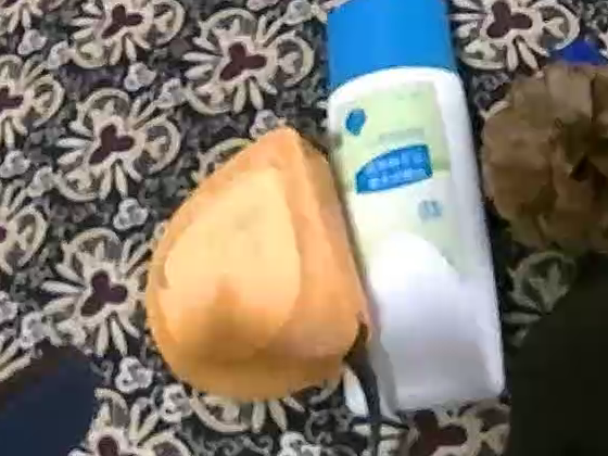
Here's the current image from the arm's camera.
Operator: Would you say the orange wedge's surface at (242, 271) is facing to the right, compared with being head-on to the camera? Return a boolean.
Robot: false
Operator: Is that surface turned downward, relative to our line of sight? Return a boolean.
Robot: false
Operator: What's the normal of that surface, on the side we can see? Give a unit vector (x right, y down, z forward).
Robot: x=-0.41, y=-0.31, z=-0.86
